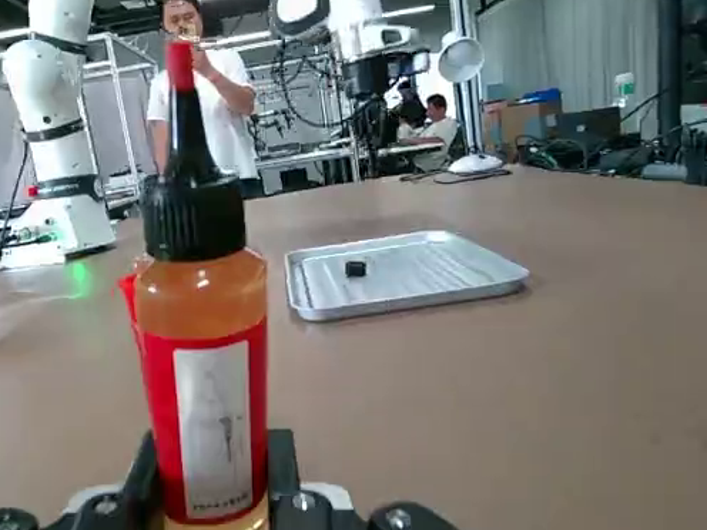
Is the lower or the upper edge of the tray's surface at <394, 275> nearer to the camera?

The lower edge.

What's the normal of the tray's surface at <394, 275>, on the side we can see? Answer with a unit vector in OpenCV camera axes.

[-0.13, -0.97, -0.21]

